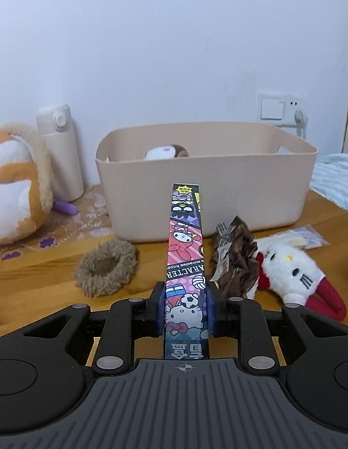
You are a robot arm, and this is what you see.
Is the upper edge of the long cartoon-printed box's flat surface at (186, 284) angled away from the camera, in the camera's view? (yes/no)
yes

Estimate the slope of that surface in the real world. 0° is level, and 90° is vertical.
7°

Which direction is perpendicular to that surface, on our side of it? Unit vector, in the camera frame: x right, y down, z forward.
x=-0.01, y=-0.77, z=-0.64

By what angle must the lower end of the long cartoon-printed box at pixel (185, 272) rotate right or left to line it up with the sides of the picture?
turn it 1° left

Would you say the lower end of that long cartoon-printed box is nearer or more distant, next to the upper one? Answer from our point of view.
nearer

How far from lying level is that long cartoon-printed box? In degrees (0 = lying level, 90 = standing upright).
6°

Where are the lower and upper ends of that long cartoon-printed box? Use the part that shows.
(186, 359) and (184, 184)

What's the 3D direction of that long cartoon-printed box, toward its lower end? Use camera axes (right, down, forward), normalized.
x=-0.03, y=0.64, z=-0.77

